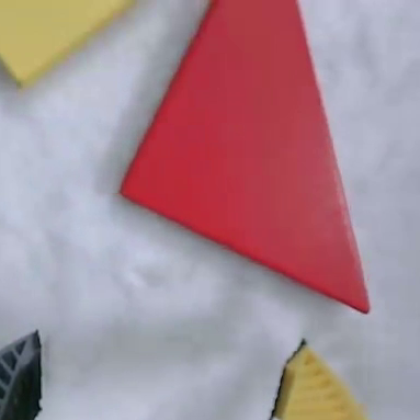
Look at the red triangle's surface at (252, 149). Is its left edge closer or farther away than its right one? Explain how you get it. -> Normal (right, down, forward): [0.23, 0.09, -0.97]
Result: closer
